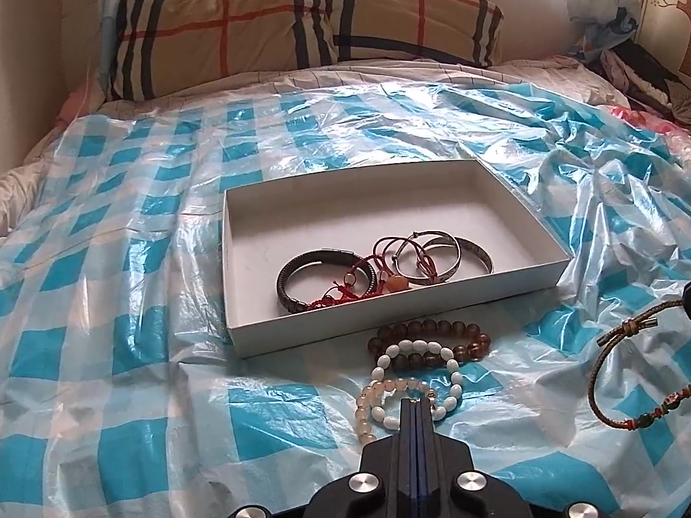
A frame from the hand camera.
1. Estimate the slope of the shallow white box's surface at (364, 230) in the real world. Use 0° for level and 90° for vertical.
5°
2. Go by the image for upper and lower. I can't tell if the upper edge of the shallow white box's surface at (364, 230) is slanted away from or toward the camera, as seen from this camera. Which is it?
Away from the camera
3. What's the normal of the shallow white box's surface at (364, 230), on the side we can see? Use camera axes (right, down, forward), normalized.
(0.00, -0.73, -0.68)
